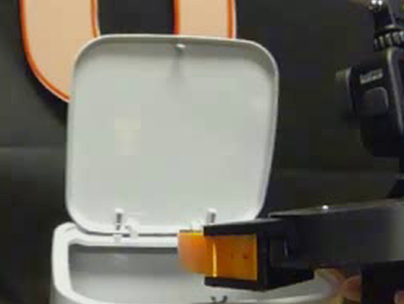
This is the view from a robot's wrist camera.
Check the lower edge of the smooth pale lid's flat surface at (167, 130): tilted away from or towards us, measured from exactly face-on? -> away
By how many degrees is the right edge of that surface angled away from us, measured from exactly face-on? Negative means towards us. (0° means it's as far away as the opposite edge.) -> 11
